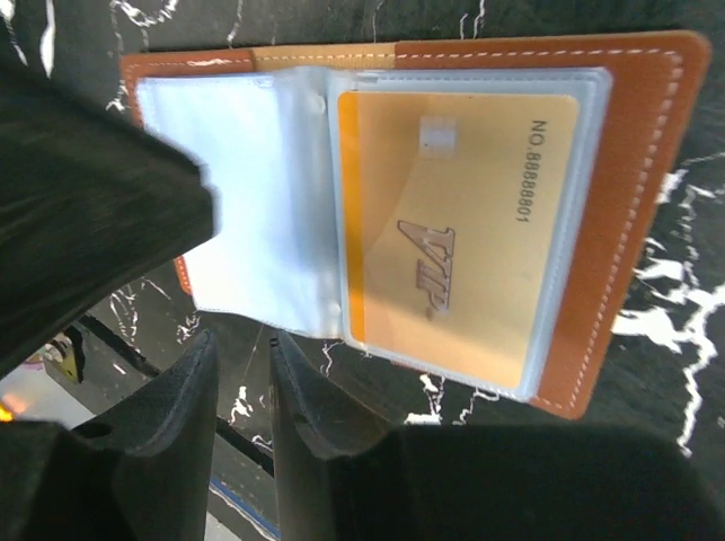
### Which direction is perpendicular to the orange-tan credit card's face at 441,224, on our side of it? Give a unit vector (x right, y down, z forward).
(-0.41, 0.52, -0.75)

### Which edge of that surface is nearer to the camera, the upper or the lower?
upper

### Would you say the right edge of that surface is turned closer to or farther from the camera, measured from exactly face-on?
closer

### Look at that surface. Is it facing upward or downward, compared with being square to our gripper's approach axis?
up

